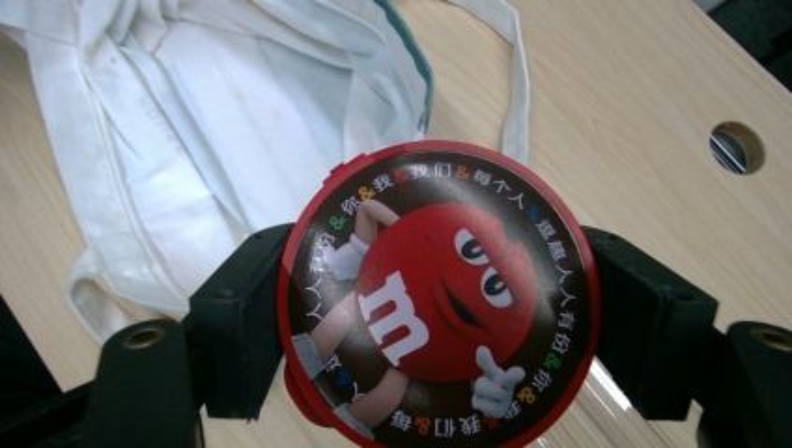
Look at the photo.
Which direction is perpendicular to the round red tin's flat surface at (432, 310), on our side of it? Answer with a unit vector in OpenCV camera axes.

[0.00, -0.08, -1.00]

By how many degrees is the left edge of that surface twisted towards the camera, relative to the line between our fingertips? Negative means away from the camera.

0

